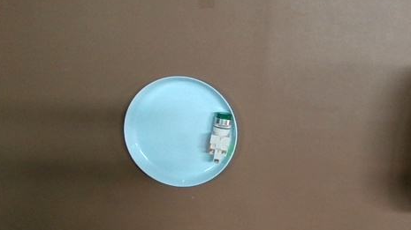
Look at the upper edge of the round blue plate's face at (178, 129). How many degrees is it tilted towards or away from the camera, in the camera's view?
12° towards the camera

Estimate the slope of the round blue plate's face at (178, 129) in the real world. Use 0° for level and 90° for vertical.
1°

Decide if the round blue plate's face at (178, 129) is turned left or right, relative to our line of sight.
left

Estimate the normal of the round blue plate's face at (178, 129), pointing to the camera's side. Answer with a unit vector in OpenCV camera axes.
[-0.09, 0.16, -0.98]

